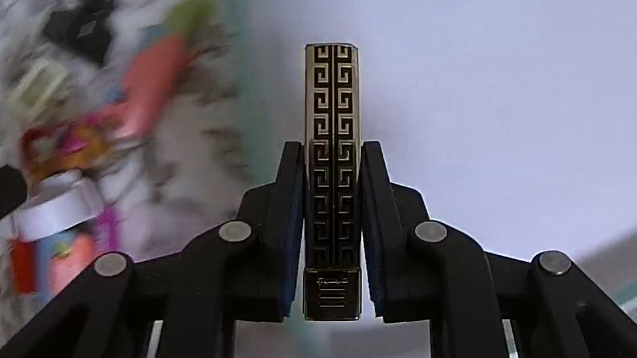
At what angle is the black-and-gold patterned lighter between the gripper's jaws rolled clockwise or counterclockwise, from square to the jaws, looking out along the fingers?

0 degrees.

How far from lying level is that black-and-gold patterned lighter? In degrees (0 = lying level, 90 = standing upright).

4 degrees.

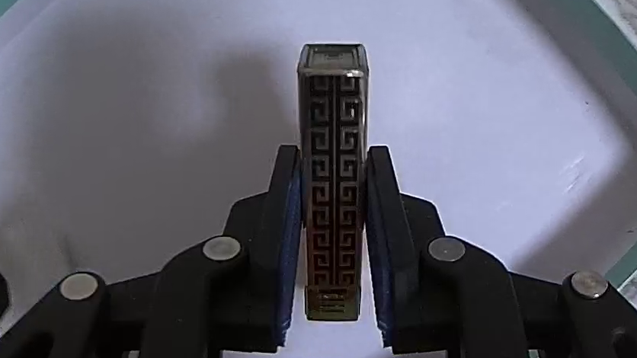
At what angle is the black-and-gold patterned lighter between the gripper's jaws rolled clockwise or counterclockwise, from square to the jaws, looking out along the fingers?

Counterclockwise by 1 degree.

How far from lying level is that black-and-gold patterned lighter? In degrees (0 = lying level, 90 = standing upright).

30 degrees.

